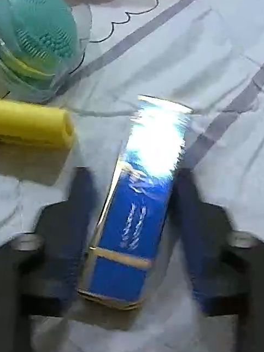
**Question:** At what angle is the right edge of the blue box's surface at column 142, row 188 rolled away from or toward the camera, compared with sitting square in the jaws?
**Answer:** Away from the camera by 3°

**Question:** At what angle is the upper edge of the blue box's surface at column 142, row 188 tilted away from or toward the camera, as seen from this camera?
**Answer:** Away from the camera by 24°

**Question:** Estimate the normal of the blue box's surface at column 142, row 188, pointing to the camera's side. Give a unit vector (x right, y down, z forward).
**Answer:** x=0.05, y=-0.44, z=-0.90

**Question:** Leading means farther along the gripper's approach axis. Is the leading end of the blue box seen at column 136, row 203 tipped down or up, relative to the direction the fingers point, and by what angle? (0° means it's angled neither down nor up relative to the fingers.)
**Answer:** Up by 35°

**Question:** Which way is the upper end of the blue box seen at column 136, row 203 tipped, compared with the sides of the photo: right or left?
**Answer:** Right

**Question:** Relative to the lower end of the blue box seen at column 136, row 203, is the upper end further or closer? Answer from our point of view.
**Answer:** Further

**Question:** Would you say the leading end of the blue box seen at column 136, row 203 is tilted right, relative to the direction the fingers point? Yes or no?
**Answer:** Yes

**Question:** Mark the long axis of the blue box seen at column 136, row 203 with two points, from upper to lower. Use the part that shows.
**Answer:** column 165, row 100 and column 105, row 304

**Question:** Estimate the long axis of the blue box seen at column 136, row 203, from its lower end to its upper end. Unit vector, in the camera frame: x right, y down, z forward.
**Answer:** x=0.26, y=-0.87, z=0.43

